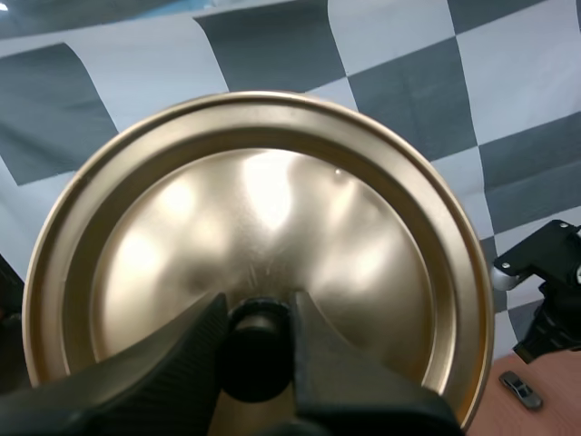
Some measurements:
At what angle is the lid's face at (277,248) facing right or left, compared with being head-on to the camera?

2° left.

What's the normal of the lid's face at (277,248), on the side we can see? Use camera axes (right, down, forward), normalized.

[-0.01, -0.03, -1.00]

